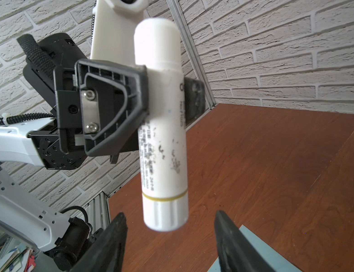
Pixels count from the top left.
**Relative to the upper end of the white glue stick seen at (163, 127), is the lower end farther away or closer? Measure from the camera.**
farther away

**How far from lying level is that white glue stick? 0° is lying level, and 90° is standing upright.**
58 degrees

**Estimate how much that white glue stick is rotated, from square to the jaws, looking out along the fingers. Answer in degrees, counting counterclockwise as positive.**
1

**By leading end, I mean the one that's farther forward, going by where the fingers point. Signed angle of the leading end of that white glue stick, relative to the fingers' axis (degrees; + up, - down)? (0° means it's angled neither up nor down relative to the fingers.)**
74

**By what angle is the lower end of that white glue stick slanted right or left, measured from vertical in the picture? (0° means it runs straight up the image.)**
right by 1 degree

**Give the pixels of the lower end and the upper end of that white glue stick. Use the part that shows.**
(164, 231) and (161, 18)

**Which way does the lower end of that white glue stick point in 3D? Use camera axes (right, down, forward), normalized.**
(0.00, 0.98, 0.21)

